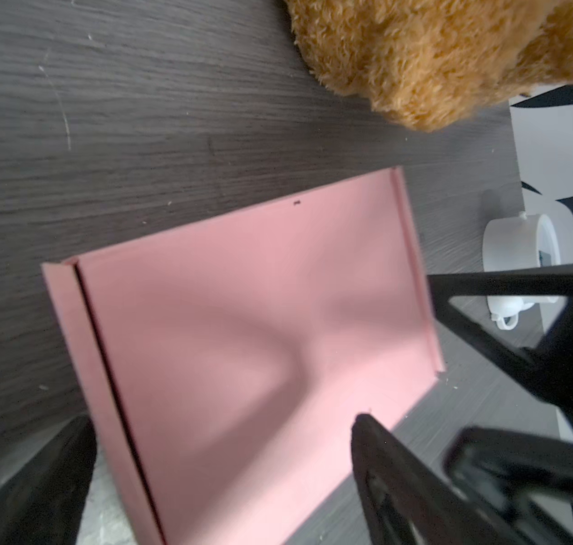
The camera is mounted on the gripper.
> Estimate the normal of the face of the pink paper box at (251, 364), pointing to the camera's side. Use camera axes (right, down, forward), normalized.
(0.68, -0.06, -0.73)
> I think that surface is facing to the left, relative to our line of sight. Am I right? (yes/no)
no
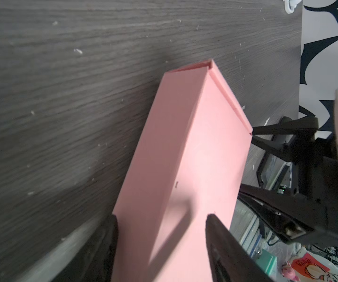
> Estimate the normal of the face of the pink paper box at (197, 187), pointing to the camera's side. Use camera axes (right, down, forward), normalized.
(0.72, 0.13, -0.68)
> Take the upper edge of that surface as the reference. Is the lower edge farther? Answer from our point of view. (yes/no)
yes
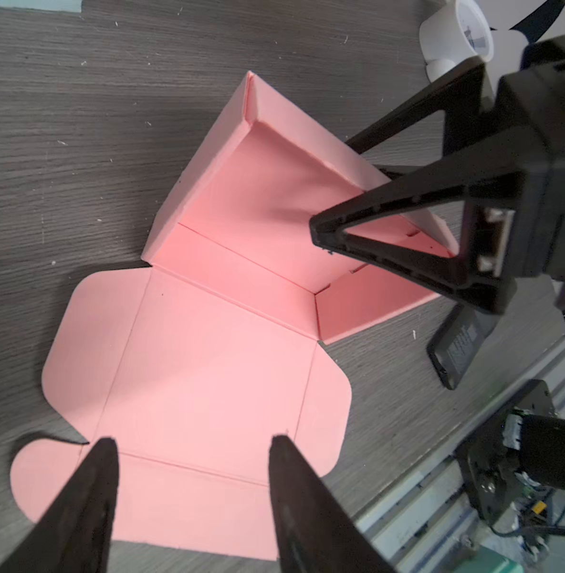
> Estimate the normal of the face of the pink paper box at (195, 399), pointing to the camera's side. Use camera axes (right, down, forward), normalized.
(0.64, -0.12, -0.76)
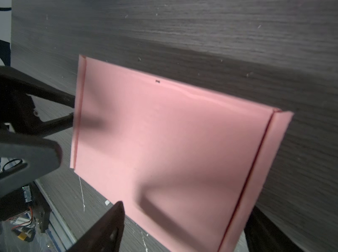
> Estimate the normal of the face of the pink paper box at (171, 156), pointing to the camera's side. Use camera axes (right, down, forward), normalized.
(-0.52, 0.05, -0.85)
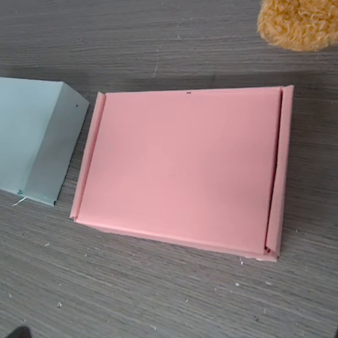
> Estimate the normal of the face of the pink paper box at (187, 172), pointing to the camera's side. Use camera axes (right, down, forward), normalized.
(-0.41, -0.29, -0.87)
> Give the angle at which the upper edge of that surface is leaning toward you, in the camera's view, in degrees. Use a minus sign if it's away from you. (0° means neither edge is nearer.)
-18
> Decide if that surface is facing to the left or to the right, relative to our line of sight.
left
